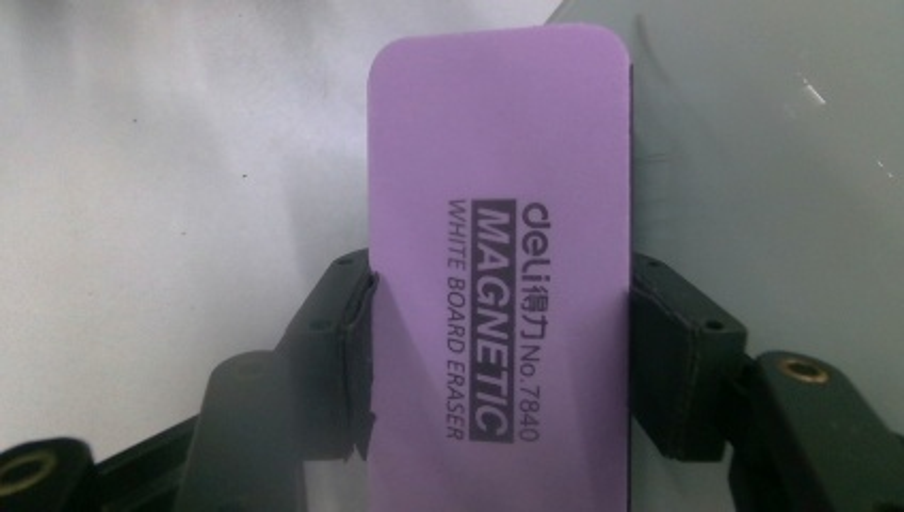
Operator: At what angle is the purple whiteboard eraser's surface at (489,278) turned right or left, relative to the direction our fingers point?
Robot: 9 degrees left.
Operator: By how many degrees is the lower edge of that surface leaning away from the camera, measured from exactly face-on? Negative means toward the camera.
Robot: 4
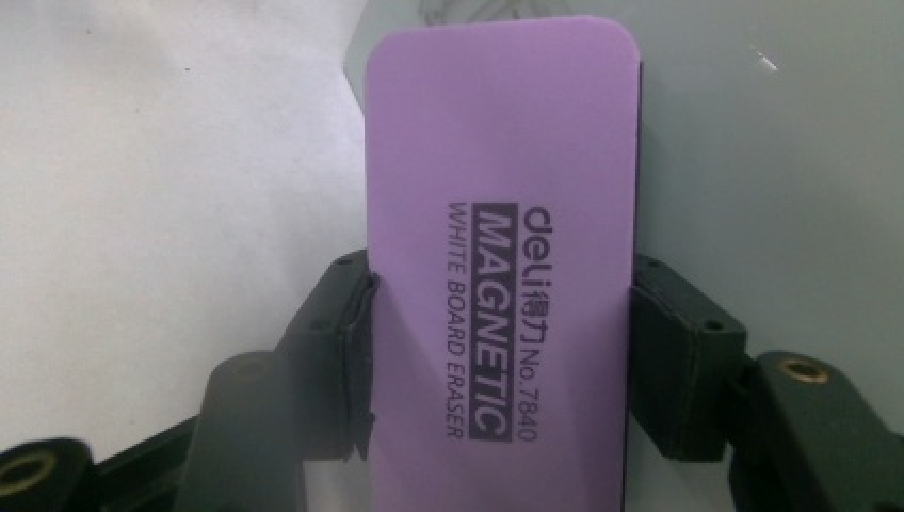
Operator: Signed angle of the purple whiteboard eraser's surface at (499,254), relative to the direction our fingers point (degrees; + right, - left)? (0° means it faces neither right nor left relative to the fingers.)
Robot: -6
